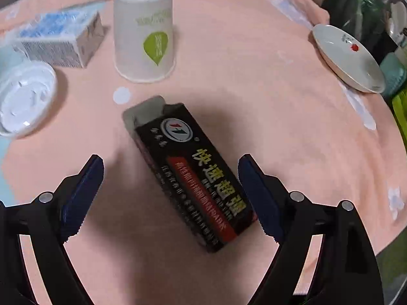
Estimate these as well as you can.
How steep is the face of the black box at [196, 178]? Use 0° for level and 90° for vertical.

2 deg

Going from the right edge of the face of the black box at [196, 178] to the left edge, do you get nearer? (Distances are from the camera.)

Yes

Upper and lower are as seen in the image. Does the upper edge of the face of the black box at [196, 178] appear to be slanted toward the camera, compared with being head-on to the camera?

No

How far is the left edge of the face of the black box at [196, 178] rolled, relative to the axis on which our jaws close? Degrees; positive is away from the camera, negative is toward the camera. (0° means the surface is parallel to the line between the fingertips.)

-2

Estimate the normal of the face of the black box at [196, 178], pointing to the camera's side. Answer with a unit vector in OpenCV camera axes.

[0.18, -0.35, -0.92]

